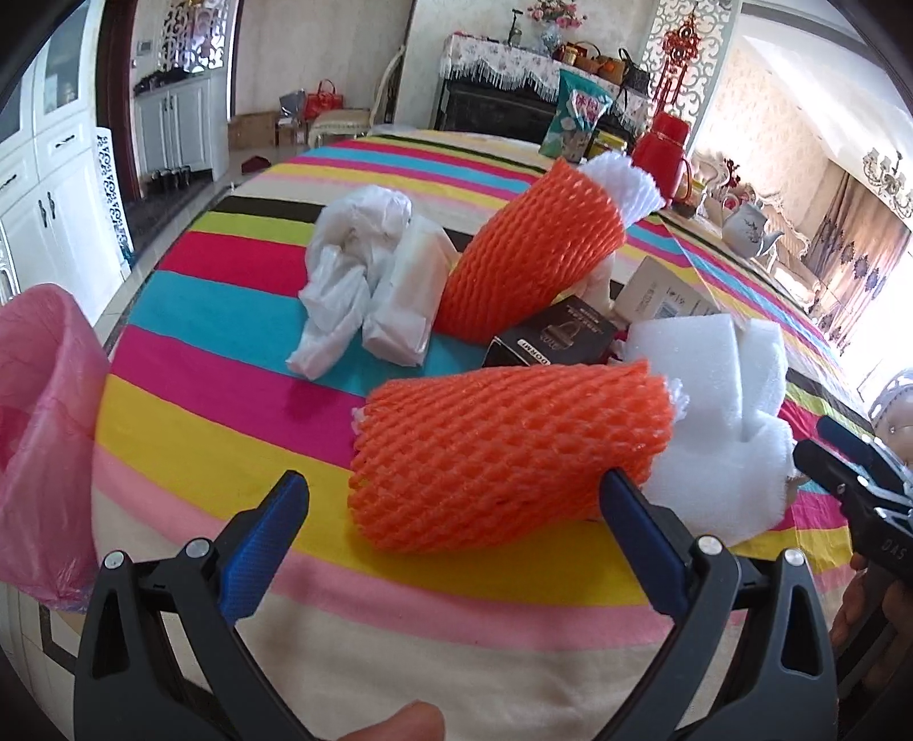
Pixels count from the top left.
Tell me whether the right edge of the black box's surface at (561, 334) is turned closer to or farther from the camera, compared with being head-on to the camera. Farther.
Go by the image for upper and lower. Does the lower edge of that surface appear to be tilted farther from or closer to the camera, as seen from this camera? Closer.
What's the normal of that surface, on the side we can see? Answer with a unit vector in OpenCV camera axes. [0.21, -0.63, -0.75]
